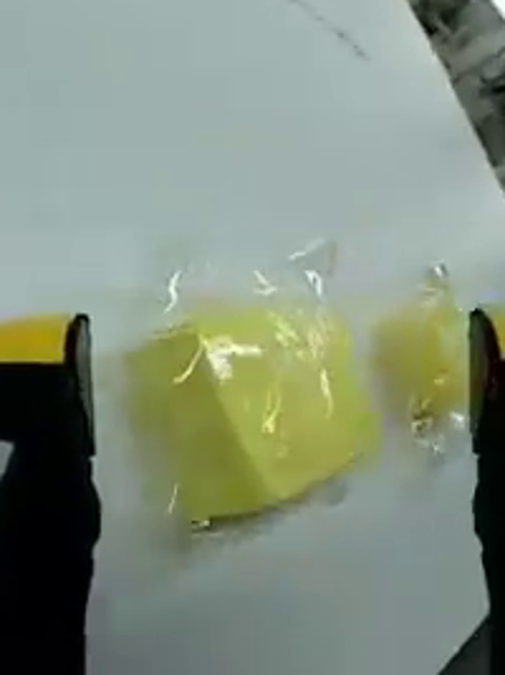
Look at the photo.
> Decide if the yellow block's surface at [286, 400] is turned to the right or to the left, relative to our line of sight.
right
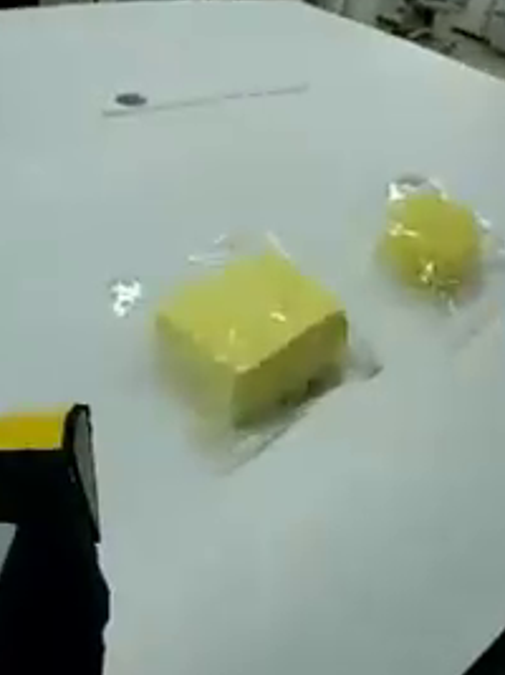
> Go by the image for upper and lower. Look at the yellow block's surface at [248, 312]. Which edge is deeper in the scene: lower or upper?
upper
